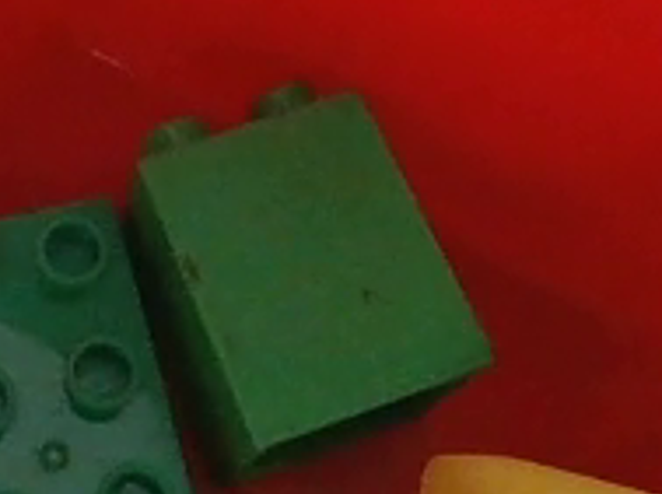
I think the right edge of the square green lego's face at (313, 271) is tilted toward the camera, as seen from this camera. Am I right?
Nope

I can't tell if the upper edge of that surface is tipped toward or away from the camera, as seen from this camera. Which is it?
Away

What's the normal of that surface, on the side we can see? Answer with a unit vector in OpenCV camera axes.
x=0.21, y=-0.29, z=-0.93

